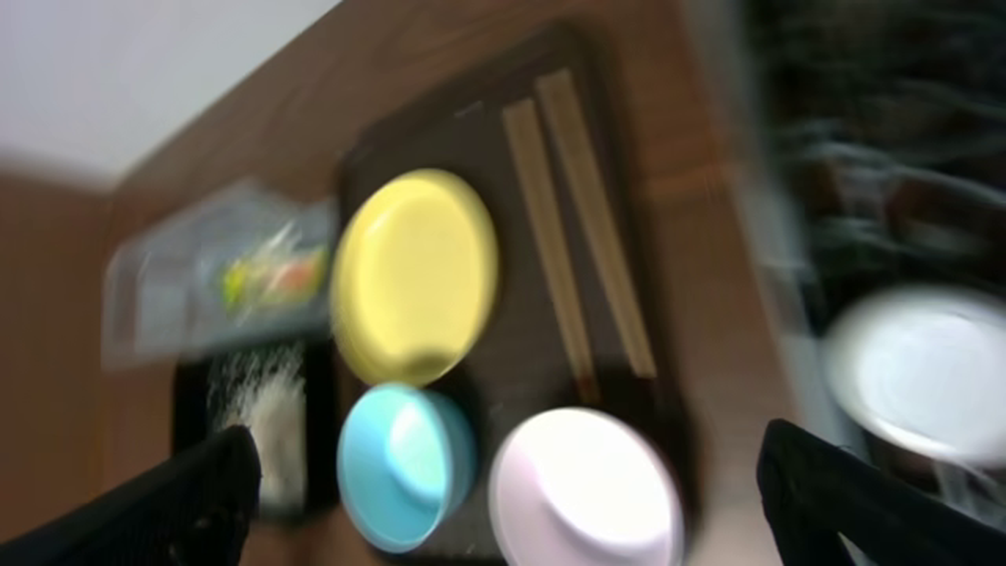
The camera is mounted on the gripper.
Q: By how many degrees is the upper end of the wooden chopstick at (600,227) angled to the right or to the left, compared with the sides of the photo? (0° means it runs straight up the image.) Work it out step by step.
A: Ends: upper (550,73); lower (649,378)
Result: Left by 18 deg
